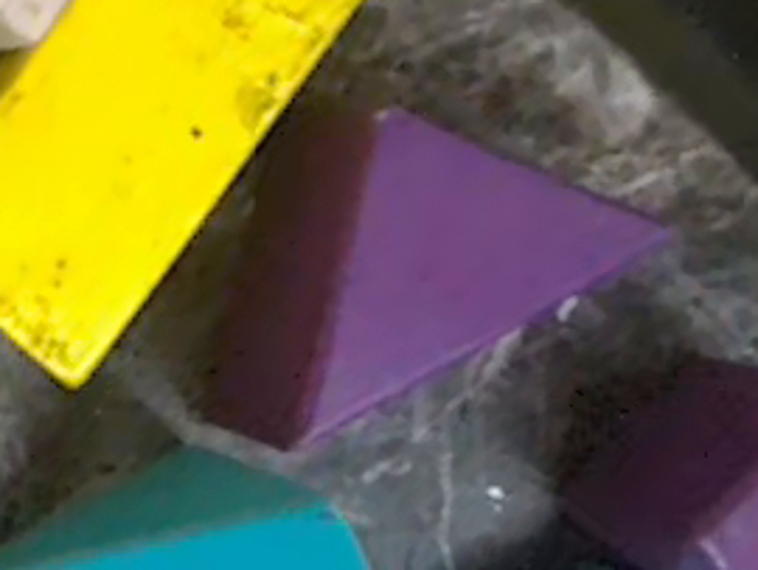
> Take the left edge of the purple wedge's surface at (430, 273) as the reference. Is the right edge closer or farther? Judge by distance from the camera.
Farther.
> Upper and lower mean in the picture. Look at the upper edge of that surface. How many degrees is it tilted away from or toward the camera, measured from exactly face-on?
Toward by 4 degrees.
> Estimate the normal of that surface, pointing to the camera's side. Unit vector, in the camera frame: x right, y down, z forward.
x=0.44, y=0.06, z=-0.89
